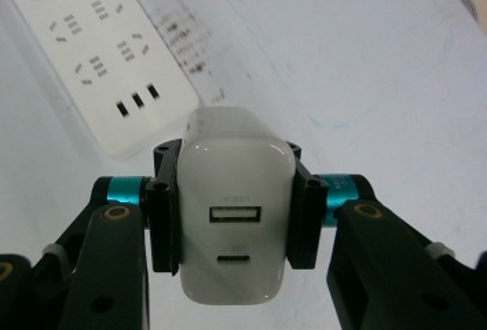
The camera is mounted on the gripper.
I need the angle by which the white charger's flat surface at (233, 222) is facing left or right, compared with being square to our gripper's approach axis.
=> 1 degree left
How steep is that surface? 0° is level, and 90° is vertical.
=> 24 degrees
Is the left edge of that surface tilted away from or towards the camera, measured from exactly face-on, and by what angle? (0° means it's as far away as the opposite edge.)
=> 7 degrees towards
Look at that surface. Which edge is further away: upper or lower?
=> lower
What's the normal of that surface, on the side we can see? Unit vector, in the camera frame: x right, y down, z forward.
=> [0.14, 0.30, -0.94]
